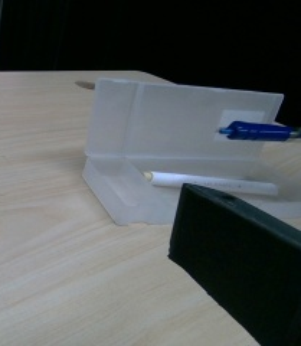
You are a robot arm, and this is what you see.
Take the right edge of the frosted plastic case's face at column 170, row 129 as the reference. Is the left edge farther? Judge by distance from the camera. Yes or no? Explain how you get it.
Normal (right, down, forward): [0.59, 0.41, -0.69]
Result: No
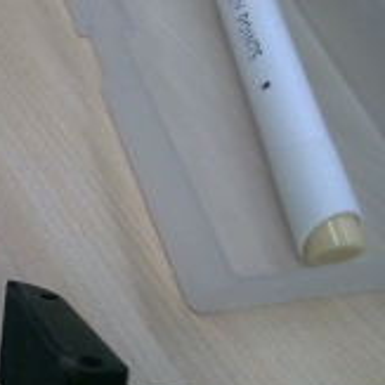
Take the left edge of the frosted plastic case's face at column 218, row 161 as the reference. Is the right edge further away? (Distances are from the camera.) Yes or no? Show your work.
Normal (right, down, forward): [0.40, -0.54, -0.74]
Result: Yes
